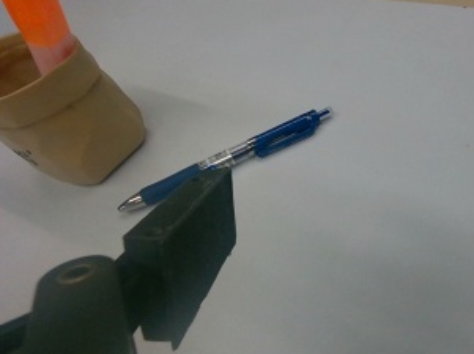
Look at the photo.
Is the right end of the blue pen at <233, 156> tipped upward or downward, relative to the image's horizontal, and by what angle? up by 23 degrees
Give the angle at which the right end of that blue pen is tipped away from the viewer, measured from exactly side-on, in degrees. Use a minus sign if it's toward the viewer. -2
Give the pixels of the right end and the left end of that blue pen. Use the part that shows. <333, 115> and <116, 205>
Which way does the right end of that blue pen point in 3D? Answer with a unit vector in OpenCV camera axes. [0.91, -0.40, -0.04]
